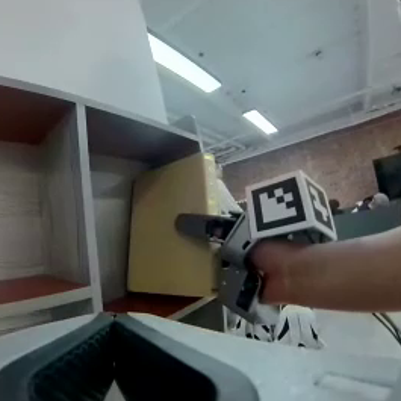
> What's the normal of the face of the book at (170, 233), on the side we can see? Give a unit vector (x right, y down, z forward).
(-0.49, -0.25, -0.84)
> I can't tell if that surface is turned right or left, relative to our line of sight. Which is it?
Left.
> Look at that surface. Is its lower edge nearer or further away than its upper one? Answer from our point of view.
Nearer.
